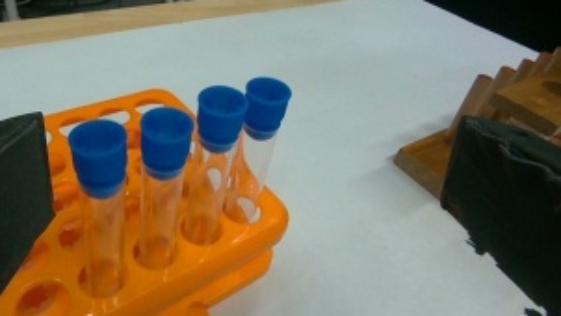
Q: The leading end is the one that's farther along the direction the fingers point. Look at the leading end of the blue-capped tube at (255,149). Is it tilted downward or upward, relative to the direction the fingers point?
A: Down
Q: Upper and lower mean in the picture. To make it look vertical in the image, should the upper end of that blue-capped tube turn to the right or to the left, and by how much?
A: Turn it 14° left
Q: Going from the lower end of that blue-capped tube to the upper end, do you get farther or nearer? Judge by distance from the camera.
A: Nearer
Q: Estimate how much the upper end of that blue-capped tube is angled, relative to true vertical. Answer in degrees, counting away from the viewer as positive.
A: -3
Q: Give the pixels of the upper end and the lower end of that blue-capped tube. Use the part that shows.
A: (273,78) and (237,221)
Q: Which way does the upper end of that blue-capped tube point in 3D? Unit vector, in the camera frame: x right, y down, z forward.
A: [0.22, -0.70, -0.68]
